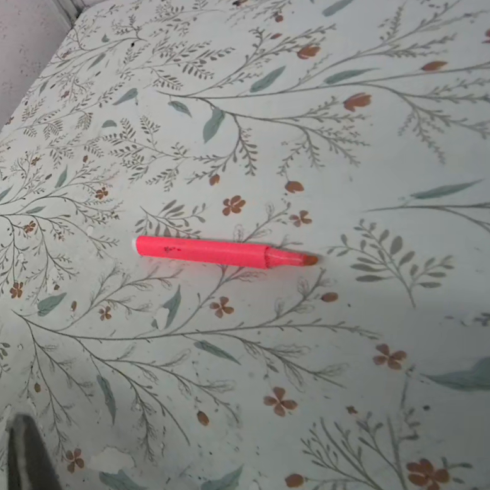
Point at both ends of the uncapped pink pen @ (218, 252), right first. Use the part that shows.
(318, 262) and (135, 245)
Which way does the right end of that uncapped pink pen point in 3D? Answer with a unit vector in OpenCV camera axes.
[0.94, 0.05, -0.35]
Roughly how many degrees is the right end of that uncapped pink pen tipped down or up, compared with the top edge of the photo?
Down by 5°.
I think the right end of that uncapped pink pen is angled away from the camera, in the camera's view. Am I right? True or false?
False.
